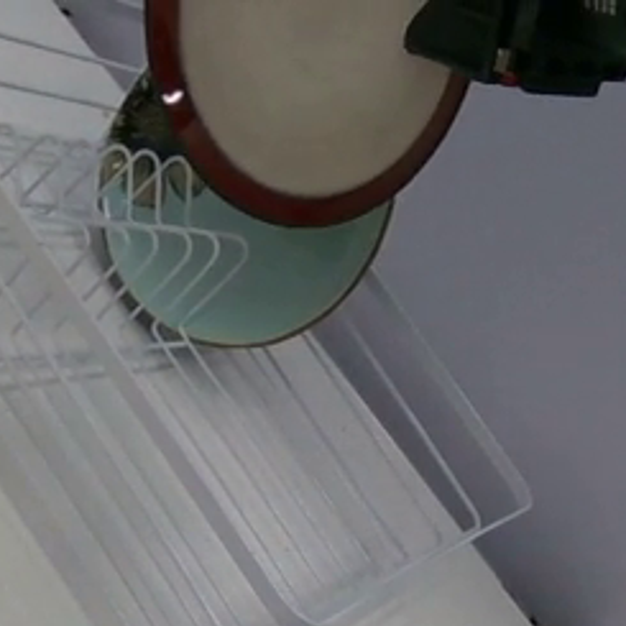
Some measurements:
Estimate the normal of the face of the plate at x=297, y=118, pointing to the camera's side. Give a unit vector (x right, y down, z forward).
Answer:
x=-0.14, y=0.19, z=-0.97
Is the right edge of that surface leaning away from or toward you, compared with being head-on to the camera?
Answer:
toward
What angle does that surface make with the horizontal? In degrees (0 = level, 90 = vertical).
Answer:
81 deg
